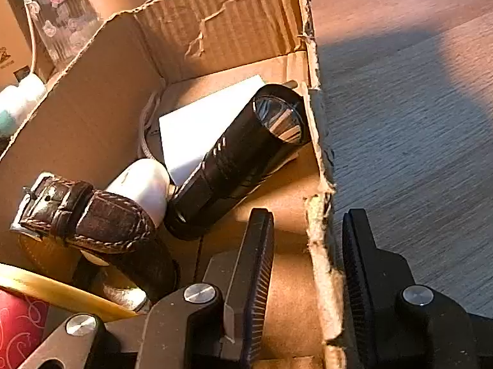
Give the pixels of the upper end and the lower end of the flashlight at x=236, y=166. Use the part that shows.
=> x=301, y=97 and x=171, y=234
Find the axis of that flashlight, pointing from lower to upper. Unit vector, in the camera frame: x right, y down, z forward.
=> (0.49, -0.47, -0.74)
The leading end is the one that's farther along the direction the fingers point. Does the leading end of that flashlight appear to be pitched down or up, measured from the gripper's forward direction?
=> Down
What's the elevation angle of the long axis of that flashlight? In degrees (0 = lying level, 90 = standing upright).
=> 41 degrees
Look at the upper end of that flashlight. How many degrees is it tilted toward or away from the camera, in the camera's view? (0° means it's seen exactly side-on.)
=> 50 degrees toward the camera
